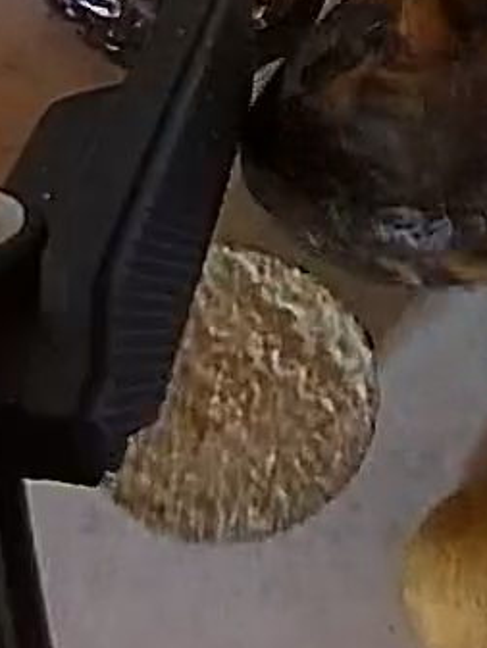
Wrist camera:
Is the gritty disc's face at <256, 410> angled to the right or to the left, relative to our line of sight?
to the right

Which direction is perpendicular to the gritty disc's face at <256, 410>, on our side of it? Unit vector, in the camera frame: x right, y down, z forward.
[0.32, 0.05, -0.95]

